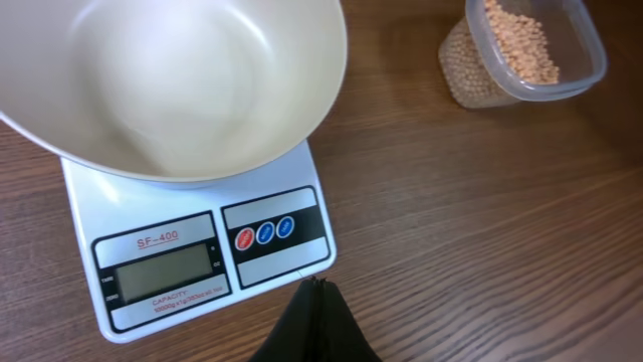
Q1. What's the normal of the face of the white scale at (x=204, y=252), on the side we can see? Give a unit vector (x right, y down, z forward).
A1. (0.39, -0.12, -0.91)

